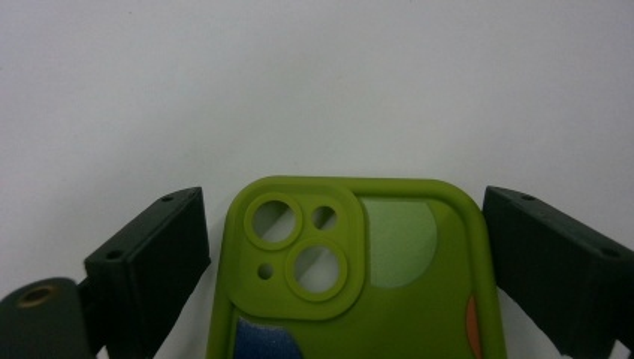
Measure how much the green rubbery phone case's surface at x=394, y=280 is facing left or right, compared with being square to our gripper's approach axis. 3 degrees left
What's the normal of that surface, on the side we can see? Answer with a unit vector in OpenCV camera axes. x=-0.04, y=-0.30, z=-0.95
